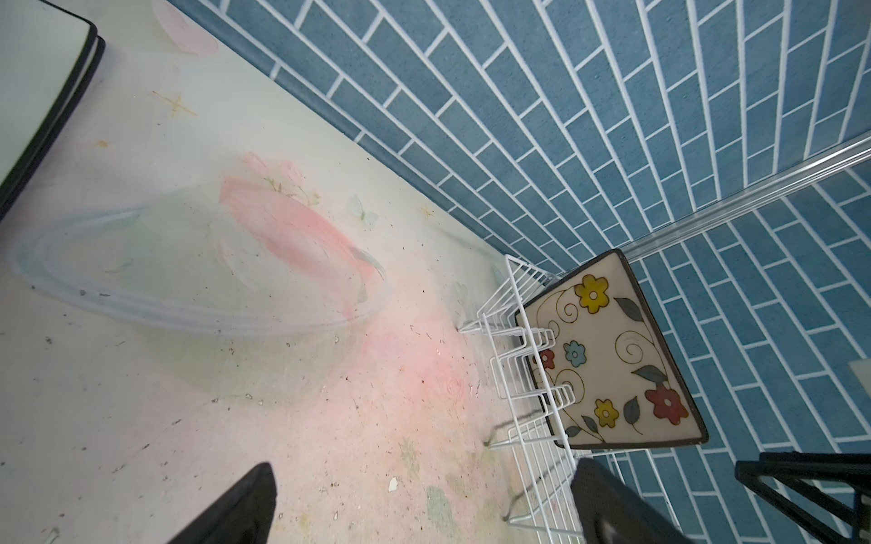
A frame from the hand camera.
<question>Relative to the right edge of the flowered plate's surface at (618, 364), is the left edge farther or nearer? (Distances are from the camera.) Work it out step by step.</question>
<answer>Normal (right, down, forward): x=-0.81, y=0.04, z=-0.59
Result: Farther.</answer>
